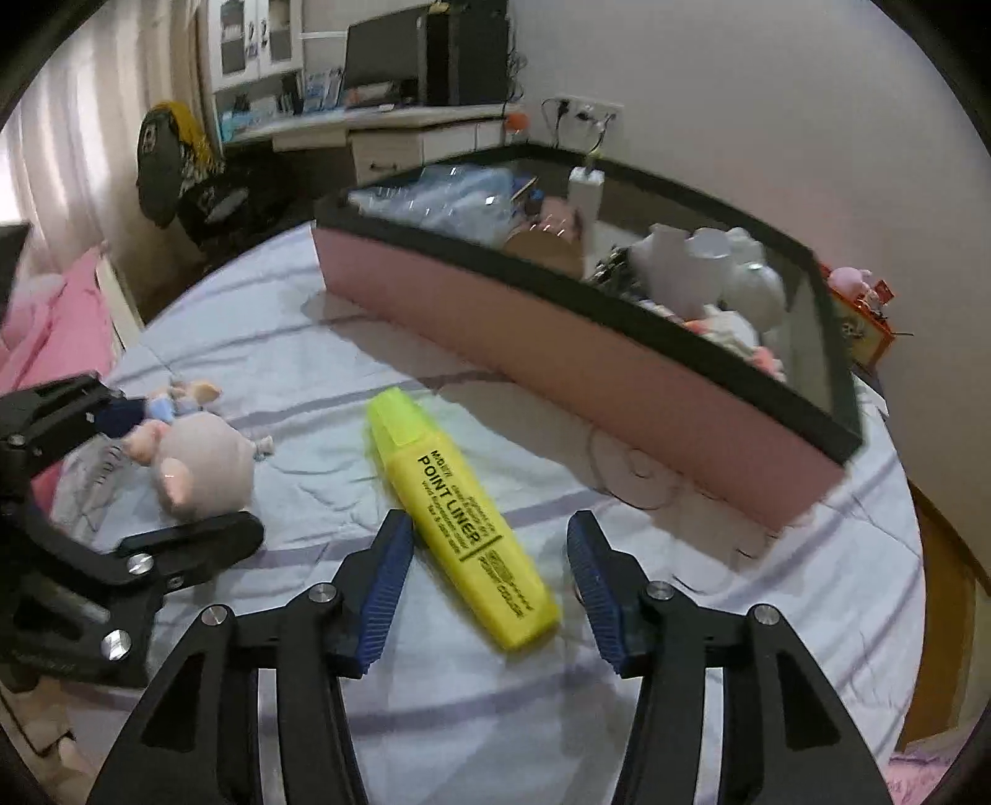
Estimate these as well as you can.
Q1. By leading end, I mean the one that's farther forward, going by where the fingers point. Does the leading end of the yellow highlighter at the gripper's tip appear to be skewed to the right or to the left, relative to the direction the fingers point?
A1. left

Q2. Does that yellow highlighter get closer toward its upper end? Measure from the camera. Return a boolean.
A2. false

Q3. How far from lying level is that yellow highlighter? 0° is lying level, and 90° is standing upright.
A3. 4°

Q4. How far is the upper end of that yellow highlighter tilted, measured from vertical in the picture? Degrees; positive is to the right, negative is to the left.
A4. -32

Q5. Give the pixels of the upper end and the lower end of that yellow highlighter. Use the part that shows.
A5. (382,392) and (535,638)

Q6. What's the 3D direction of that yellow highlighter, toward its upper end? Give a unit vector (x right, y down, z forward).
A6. (-0.54, -0.70, 0.46)

